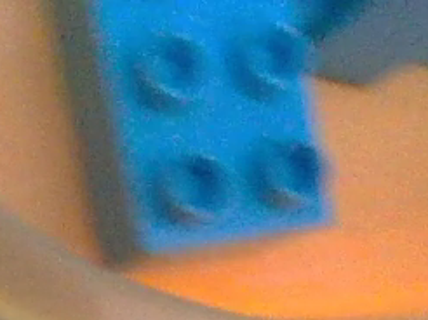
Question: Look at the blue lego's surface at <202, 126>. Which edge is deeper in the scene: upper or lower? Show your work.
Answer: Normal (right, down, forward): x=0.42, y=-0.32, z=-0.85
Result: The upper edge

